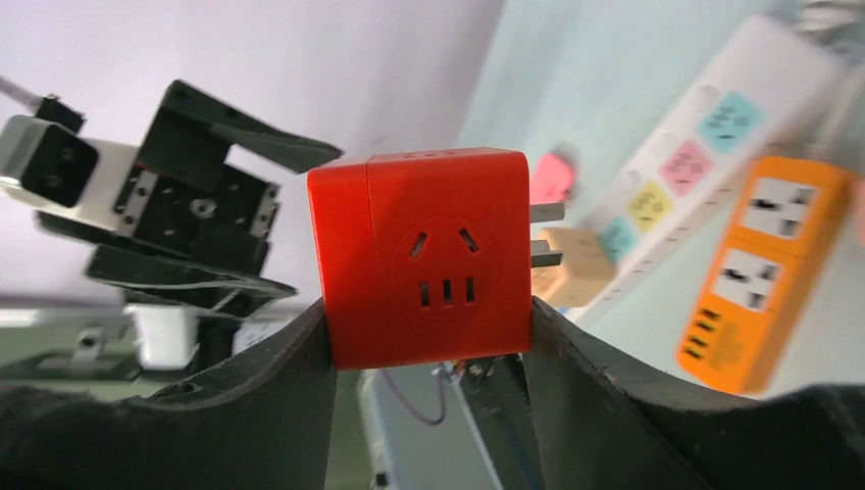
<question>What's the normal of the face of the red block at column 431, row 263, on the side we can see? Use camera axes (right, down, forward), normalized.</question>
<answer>(0.08, 0.21, -0.97)</answer>
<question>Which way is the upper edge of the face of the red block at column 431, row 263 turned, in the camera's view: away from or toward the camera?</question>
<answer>Toward the camera</answer>
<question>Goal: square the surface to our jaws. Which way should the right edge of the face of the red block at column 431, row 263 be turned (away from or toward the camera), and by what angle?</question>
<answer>Turn it 5° toward the camera</answer>
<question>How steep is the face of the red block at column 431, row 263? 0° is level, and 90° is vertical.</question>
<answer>73°</answer>
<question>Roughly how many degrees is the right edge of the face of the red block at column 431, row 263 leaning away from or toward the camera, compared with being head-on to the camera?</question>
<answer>5° away from the camera</answer>
